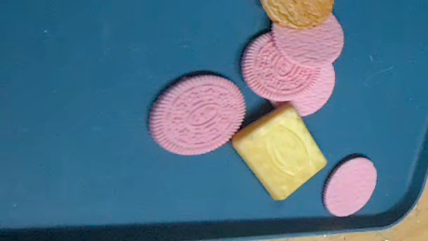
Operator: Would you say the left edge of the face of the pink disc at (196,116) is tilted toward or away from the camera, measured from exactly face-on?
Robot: toward the camera
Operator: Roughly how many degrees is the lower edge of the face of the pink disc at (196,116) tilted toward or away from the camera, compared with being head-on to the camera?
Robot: 14 degrees away from the camera
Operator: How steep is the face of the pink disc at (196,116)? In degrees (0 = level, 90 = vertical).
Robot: 1 degree
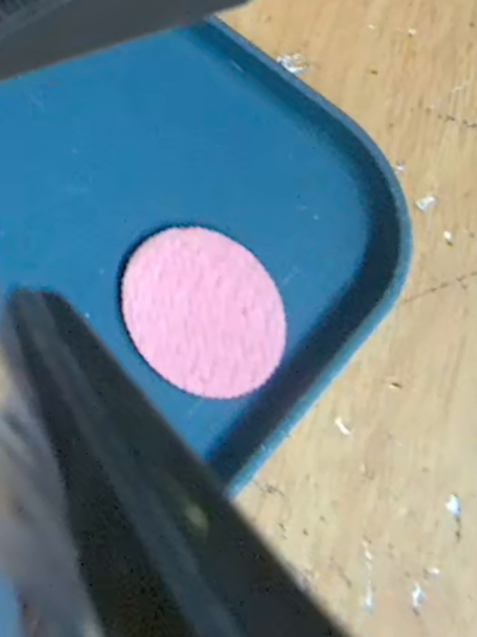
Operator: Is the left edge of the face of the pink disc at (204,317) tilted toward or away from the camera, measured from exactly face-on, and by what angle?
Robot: 5 degrees toward the camera
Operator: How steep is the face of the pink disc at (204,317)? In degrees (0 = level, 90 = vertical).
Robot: 2 degrees
